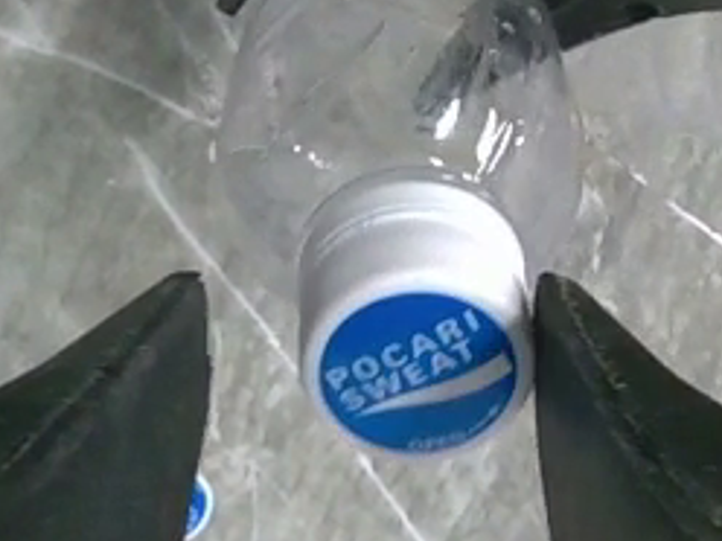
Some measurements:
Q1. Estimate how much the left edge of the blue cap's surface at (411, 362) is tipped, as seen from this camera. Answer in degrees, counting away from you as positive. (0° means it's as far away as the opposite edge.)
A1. -3

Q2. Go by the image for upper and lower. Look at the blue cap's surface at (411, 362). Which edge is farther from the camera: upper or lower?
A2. Lower.

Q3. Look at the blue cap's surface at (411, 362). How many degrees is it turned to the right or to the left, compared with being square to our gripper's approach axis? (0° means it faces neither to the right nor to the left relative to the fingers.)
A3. Right by 4 degrees.

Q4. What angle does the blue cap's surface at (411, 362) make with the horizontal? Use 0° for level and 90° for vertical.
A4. 28 degrees.

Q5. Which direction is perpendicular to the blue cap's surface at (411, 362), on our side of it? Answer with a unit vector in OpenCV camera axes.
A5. [0.01, 0.43, -0.90]

